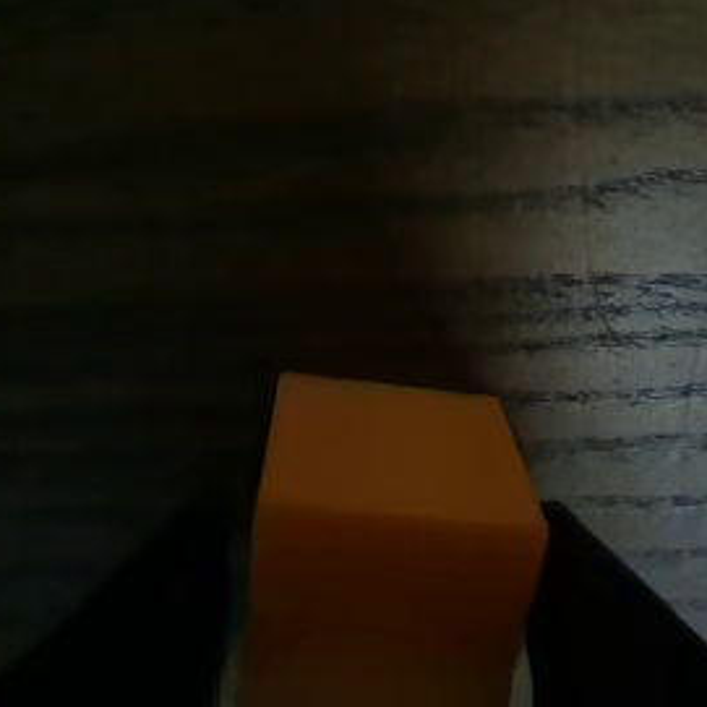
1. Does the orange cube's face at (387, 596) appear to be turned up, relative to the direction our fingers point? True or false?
true
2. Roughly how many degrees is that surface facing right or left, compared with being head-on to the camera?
4 degrees right
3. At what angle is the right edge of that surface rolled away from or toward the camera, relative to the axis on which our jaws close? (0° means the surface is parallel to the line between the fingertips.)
4 degrees away
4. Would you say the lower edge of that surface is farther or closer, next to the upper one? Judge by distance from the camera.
farther
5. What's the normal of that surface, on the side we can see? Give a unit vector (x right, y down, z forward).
x=0.03, y=0.33, z=-0.94
